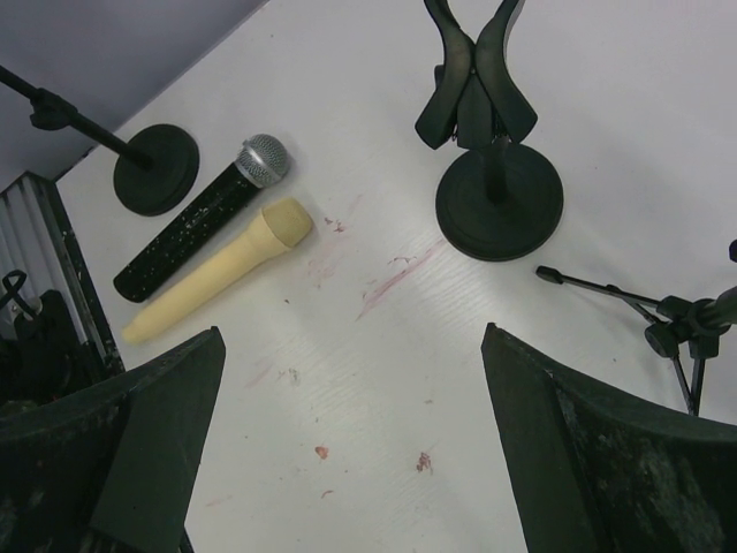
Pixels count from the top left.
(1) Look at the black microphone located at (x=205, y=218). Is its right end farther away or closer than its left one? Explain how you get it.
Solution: Ends: right (x=282, y=145); left (x=123, y=296)
Axis, left to right (right, down, forward): x=0.75, y=-0.64, z=-0.14
Result: closer
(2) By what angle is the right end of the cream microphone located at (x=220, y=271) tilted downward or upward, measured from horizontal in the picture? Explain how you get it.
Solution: Ends: right (x=305, y=210); left (x=126, y=340)
Result: up by 36 degrees
